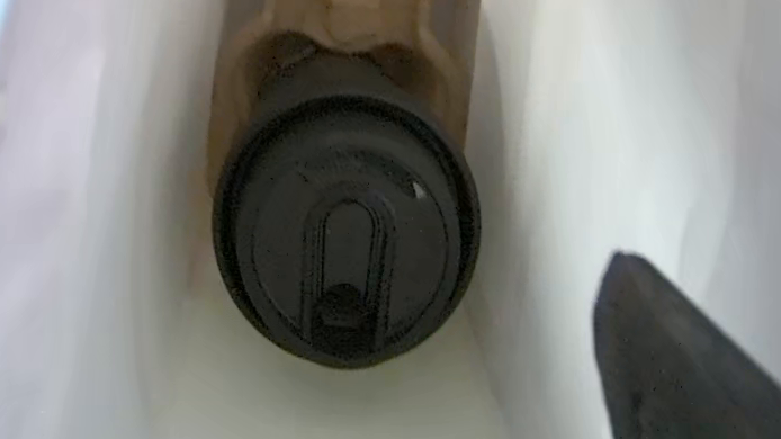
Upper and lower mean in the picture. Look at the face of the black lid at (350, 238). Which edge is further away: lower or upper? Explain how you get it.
Normal (right, down, forward): x=0.11, y=0.43, z=-0.89
Result: Lower

